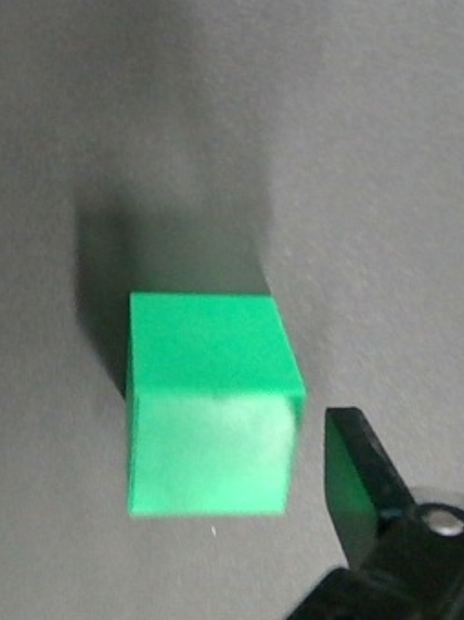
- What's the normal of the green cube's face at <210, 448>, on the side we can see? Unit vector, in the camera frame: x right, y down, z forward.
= x=0.14, y=0.52, z=-0.84
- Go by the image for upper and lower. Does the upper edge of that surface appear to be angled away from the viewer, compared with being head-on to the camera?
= no
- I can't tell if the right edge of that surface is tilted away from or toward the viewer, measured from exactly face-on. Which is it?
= away
